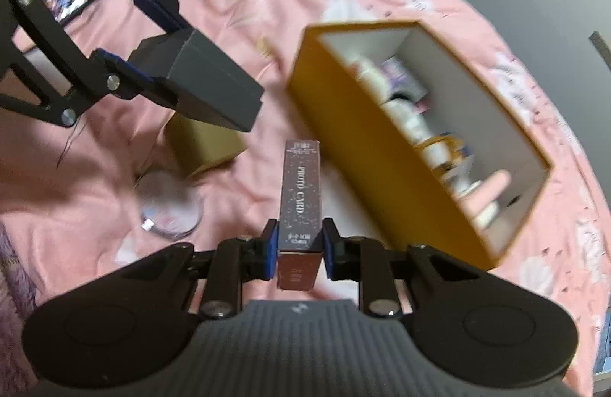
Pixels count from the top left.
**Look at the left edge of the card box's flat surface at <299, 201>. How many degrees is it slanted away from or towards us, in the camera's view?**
Towards by 2 deg.

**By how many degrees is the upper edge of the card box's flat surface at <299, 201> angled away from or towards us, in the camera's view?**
Away by 36 deg.

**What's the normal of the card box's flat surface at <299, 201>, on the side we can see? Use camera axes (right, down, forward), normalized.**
[0.05, -0.60, -0.80]

